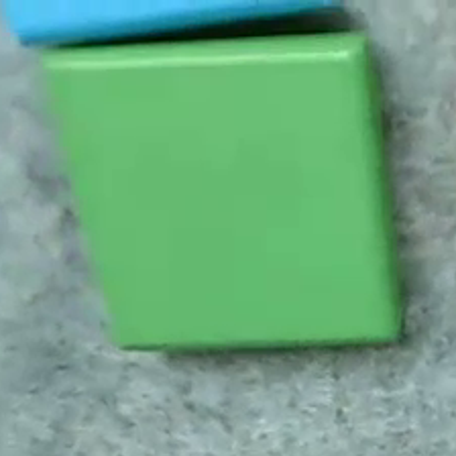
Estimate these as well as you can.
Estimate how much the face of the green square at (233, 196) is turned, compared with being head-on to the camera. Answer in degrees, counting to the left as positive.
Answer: 16
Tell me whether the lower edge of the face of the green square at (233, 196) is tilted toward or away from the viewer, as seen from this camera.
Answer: Away.
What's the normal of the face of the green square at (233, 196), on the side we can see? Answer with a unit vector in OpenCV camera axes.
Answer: [-0.27, 0.29, -0.92]
